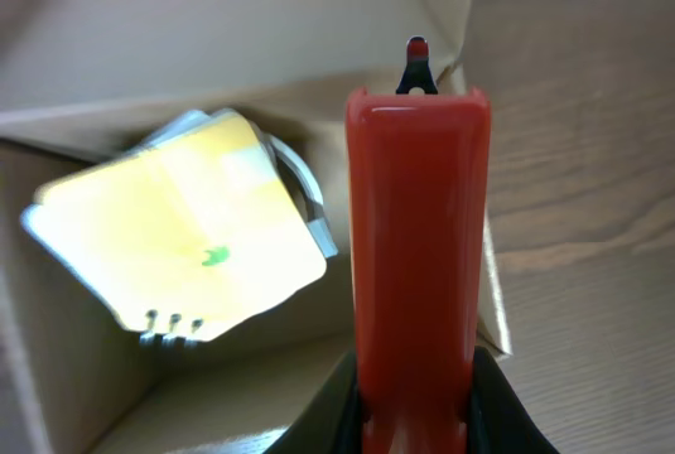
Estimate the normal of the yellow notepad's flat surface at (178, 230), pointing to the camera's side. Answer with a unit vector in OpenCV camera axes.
x=0.14, y=0.01, z=-0.99
